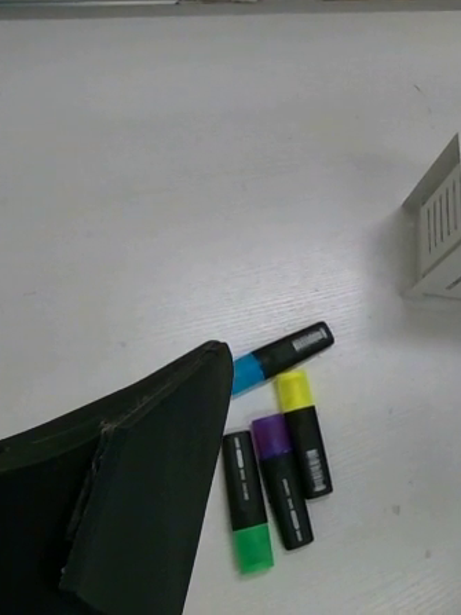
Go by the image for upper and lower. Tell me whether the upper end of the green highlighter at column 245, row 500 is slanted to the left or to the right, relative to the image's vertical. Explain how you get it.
Ends: upper column 235, row 432; lower column 255, row 572
Result: To the left.

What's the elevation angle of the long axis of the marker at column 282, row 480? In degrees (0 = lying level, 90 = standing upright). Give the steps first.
Ends: lower column 299, row 547; upper column 266, row 417
Axis, upper to lower (right, down, forward): [0.22, 0.94, -0.25]
Up: [0.10, -0.32, -0.94]
Result: 2°.

